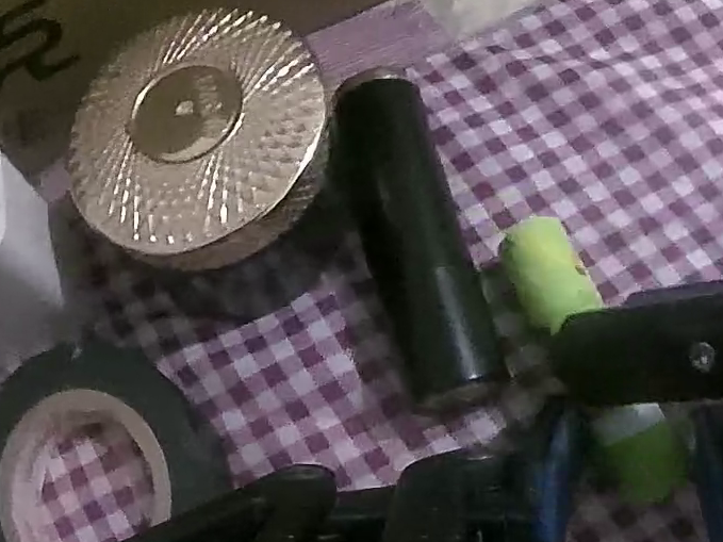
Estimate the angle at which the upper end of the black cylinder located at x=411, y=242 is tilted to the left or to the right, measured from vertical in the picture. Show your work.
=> Ends: upper x=362, y=80; lower x=467, y=403
Result: To the left by 18 degrees
